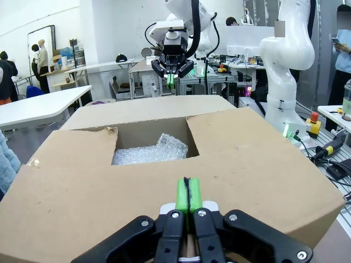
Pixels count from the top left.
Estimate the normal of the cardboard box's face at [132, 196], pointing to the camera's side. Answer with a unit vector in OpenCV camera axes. x=-0.06, y=-0.90, z=-0.42
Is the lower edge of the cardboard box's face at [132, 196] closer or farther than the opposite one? closer
